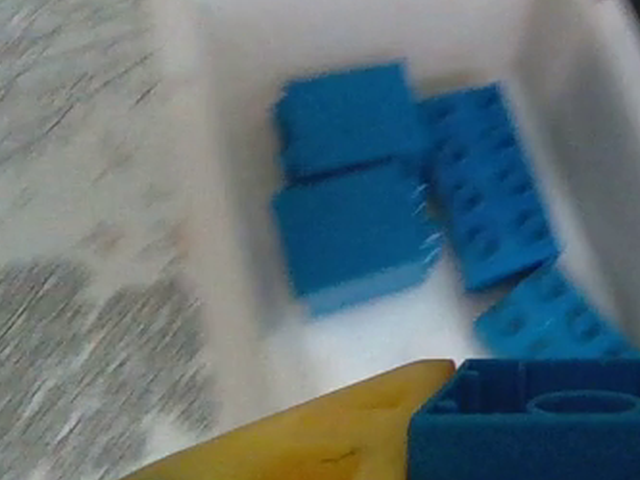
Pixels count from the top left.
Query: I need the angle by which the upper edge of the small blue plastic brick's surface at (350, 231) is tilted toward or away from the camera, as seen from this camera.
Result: Away by 19°.
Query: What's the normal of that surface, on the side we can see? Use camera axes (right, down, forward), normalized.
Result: [-0.10, -0.32, -0.94]
